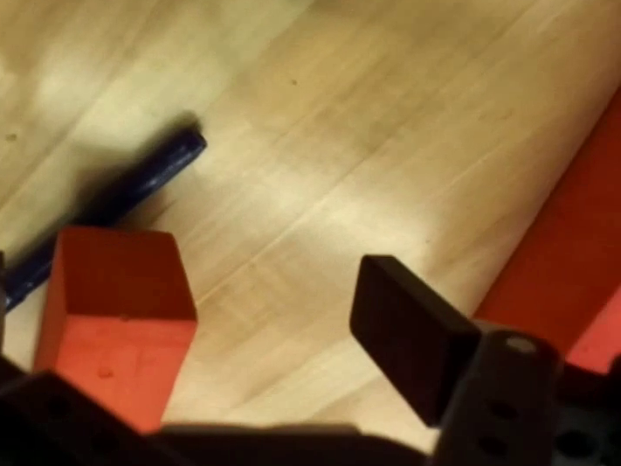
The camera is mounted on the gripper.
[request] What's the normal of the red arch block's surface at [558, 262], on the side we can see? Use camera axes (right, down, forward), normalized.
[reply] x=-0.92, y=-0.08, z=-0.39
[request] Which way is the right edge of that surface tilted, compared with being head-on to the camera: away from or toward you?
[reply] toward me
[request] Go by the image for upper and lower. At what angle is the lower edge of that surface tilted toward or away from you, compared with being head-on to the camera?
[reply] toward me by 6 deg
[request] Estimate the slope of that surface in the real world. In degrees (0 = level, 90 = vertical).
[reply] 89 deg
